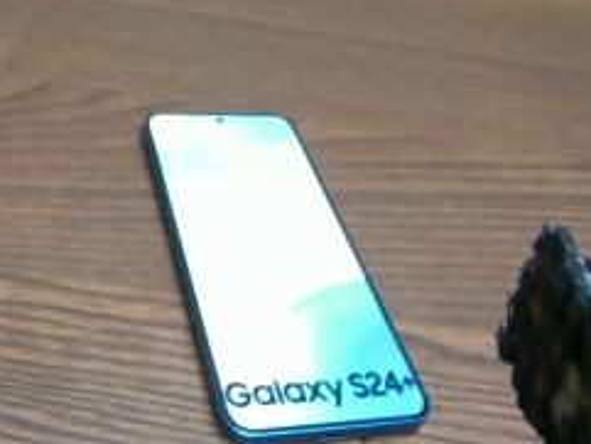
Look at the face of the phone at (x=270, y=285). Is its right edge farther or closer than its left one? farther
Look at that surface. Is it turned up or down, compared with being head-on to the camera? up
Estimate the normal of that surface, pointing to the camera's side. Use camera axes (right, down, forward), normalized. [0.29, -0.65, -0.70]
